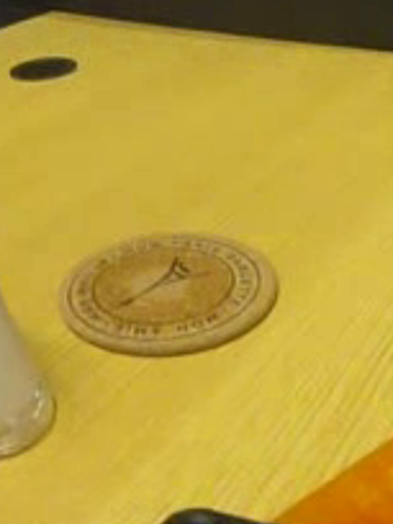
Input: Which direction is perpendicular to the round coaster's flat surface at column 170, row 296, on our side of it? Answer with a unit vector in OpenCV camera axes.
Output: [-0.23, -0.80, -0.55]
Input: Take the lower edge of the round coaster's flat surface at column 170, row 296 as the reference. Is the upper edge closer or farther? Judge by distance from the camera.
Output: Farther
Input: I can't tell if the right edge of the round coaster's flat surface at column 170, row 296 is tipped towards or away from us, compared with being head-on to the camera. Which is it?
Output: Towards
